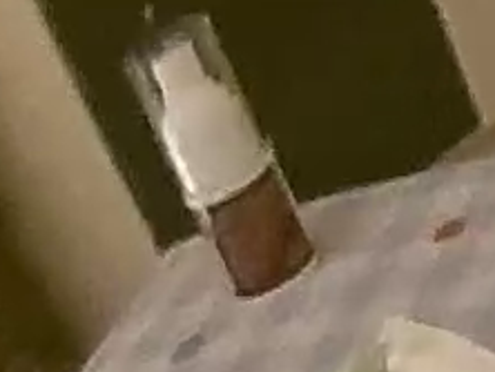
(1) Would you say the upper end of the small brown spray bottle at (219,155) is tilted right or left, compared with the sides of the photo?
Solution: left
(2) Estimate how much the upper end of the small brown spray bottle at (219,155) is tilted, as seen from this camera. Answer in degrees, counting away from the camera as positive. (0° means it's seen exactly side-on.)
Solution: -7
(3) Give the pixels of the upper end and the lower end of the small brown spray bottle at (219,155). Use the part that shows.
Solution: (160,24) and (282,285)
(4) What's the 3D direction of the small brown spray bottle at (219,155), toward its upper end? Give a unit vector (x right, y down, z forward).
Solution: (-0.46, -0.87, -0.15)
